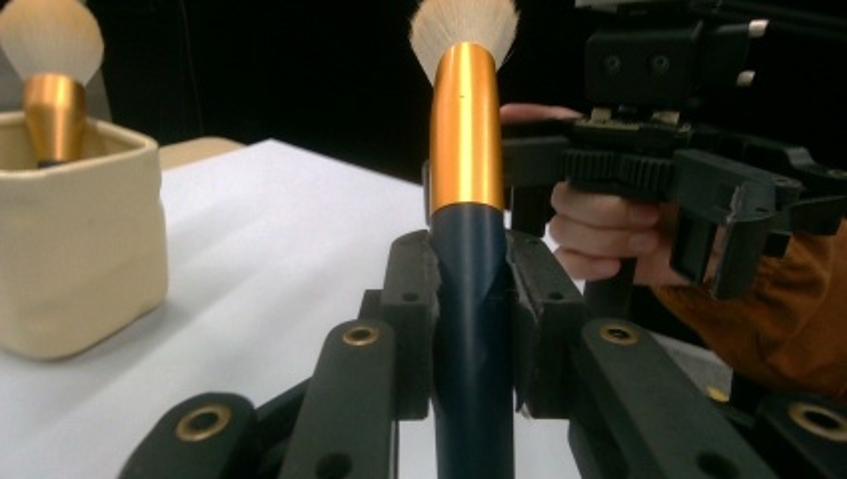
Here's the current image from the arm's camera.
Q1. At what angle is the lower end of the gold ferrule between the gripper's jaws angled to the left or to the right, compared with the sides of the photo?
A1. right by 1°

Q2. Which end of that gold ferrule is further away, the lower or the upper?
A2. upper

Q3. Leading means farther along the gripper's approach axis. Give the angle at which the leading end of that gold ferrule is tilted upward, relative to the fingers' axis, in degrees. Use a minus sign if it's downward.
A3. 50

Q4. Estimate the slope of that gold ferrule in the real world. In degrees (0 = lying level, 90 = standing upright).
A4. 39°

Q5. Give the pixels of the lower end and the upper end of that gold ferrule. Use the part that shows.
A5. (469, 211) and (465, 43)

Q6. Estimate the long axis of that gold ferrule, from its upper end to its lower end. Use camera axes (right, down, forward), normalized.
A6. (-0.02, 0.93, -0.38)

